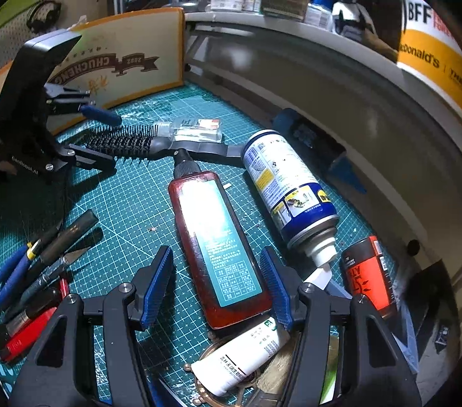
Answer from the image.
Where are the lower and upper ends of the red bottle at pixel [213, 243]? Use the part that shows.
[241, 322] and [186, 162]
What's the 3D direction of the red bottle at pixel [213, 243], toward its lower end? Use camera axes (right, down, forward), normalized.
x=0.35, y=0.80, z=-0.49
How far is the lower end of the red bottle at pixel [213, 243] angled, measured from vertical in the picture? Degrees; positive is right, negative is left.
19
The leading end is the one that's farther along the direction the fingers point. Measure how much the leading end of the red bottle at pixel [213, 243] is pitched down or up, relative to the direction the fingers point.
Up by 42°.
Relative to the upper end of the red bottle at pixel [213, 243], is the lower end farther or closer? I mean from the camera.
Closer.
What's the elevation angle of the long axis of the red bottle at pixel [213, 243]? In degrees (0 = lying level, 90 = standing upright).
1°.
